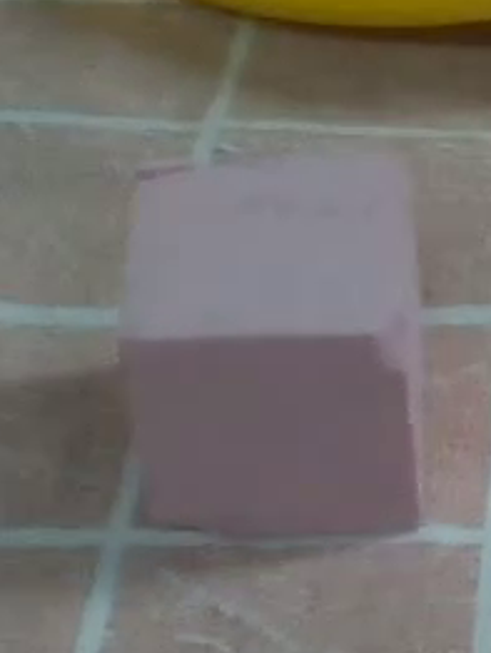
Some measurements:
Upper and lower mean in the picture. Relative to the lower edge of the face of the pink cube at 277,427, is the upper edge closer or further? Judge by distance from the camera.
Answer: closer
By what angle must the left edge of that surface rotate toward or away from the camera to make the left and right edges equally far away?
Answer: turn it toward the camera by 7 deg
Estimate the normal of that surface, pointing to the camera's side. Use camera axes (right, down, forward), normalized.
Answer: (-0.10, 0.68, -0.73)
